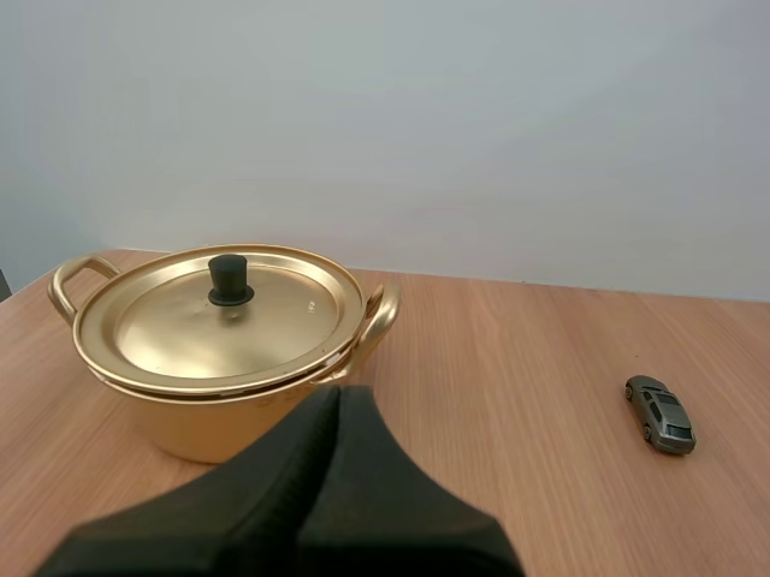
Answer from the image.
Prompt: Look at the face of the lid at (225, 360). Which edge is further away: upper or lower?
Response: upper

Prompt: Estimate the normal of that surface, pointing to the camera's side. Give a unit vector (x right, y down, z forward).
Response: [0.04, -0.87, -0.48]

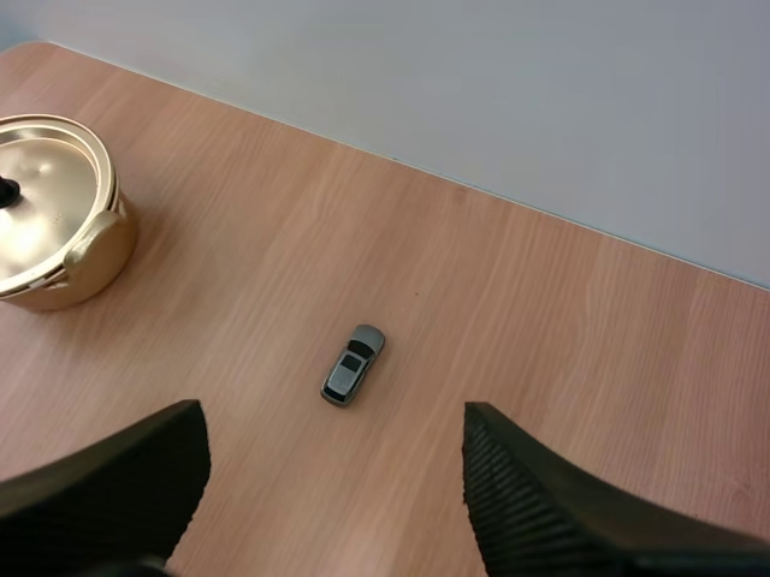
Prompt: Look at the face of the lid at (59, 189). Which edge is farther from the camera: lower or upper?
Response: upper

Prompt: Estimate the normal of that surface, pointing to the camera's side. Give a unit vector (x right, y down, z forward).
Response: [0.03, -0.45, -0.89]

